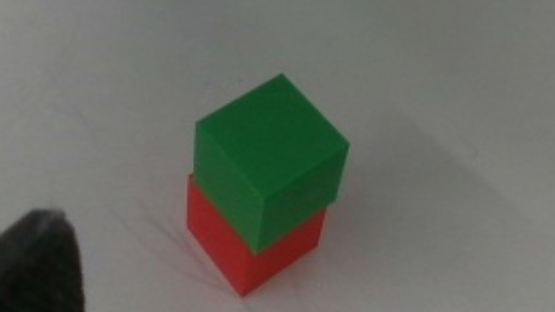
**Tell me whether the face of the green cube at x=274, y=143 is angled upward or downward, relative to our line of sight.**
up

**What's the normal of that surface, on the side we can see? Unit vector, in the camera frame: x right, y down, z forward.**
x=0.07, y=-0.49, z=-0.87

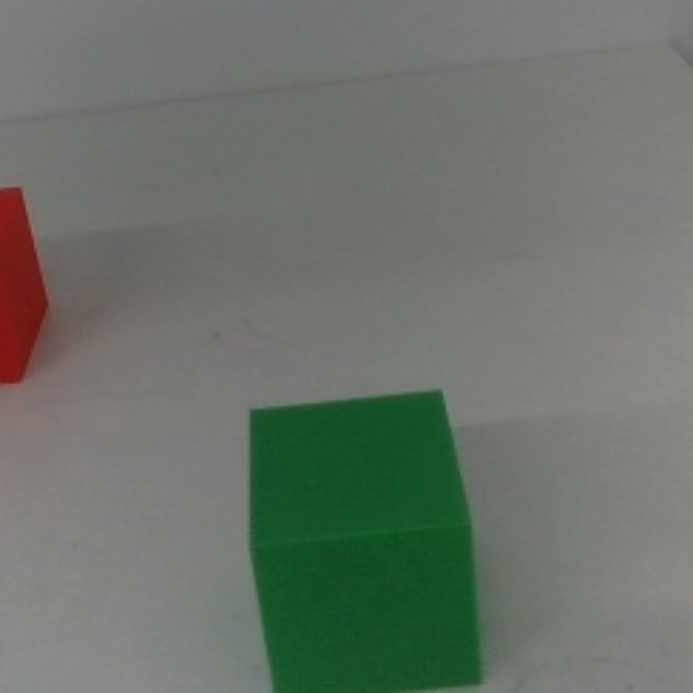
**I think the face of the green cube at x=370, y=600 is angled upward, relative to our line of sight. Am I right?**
no

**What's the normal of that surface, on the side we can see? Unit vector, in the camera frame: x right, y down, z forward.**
x=0.09, y=0.55, z=-0.83

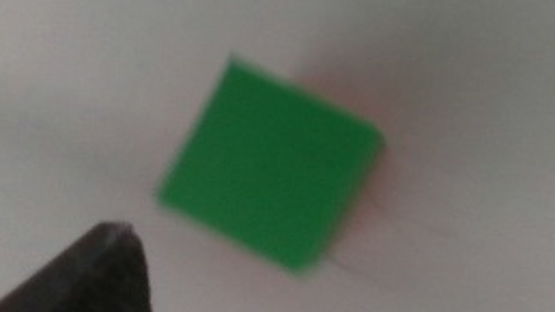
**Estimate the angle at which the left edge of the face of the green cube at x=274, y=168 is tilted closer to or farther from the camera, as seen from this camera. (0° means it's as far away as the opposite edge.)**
farther by 5 degrees

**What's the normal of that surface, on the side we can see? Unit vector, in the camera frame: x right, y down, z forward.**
x=-0.08, y=0.00, z=-1.00

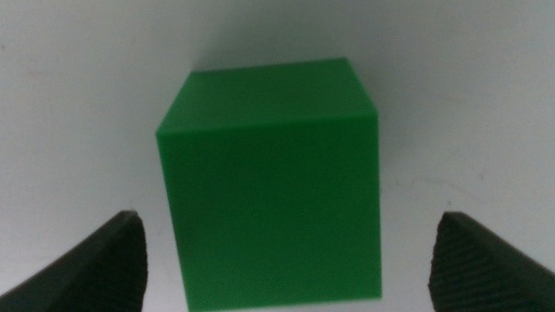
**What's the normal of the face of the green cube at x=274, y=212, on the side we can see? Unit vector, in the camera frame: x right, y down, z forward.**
x=0.03, y=0.38, z=-0.93

